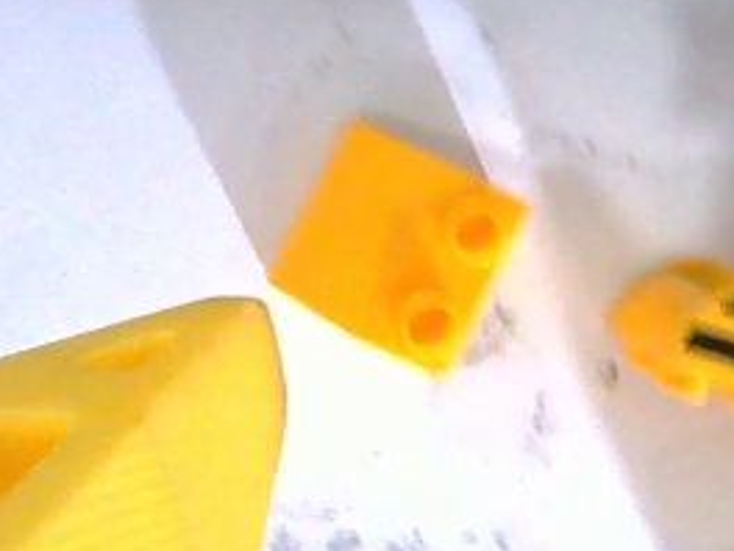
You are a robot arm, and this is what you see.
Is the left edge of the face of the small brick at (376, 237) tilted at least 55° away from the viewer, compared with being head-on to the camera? No.
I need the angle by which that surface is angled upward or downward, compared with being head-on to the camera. Upward by 11°.
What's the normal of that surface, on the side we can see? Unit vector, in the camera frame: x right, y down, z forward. x=-0.51, y=-0.13, z=-0.85
